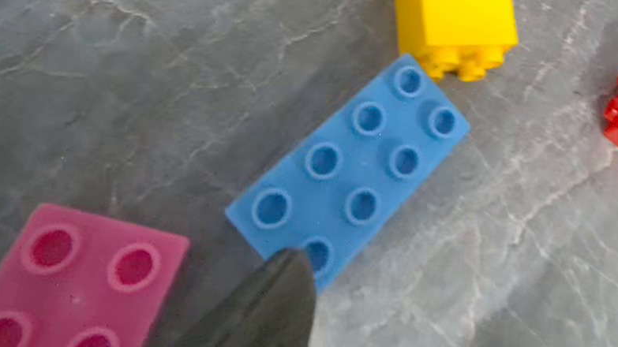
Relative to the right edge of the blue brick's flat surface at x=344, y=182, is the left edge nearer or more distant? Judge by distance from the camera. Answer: Nearer.
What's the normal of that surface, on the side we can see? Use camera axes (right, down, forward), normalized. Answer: x=0.11, y=-0.08, z=-0.99
